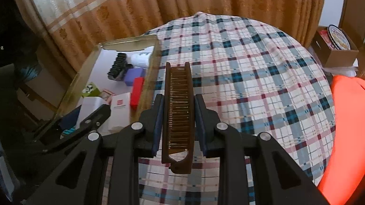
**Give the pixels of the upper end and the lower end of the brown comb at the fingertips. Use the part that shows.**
(179,62) and (177,173)

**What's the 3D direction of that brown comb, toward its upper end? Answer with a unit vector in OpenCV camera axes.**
[0.01, -0.95, 0.32]

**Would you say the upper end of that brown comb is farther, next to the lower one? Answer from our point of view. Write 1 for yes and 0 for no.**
1

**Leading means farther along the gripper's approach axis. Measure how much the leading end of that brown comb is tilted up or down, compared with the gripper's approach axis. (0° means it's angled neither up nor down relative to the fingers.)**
Up by 40 deg

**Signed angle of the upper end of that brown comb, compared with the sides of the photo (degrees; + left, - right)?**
-1

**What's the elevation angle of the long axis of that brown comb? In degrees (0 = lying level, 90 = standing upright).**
12 deg

